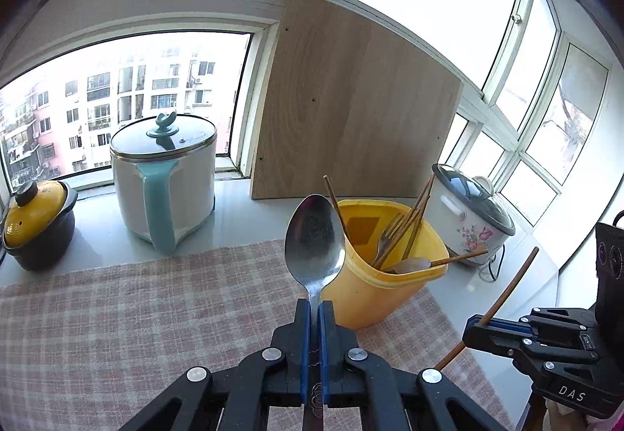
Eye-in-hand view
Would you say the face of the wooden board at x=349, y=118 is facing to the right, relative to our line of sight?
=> yep
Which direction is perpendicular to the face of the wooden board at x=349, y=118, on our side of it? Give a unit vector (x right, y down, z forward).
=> [0.45, 0.52, -0.73]
